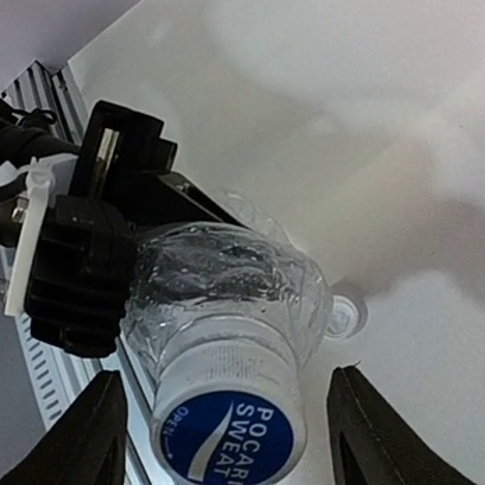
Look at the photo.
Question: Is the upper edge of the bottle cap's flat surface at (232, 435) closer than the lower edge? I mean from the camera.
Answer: yes

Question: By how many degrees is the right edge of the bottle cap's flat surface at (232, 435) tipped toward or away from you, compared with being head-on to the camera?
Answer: 0°

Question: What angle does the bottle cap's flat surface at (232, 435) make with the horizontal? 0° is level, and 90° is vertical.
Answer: 42°

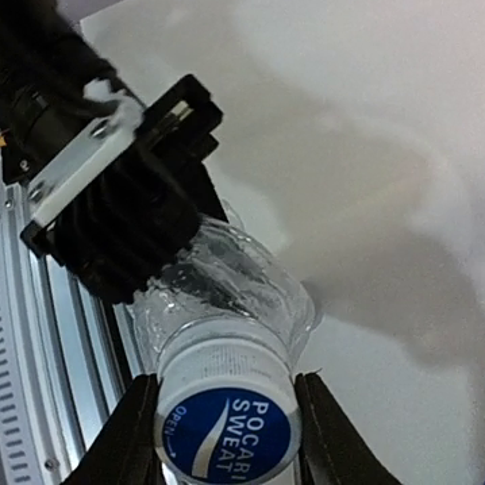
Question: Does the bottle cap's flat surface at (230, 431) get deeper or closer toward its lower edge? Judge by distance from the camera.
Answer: deeper

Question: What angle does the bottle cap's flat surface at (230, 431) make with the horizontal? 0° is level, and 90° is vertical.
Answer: 33°

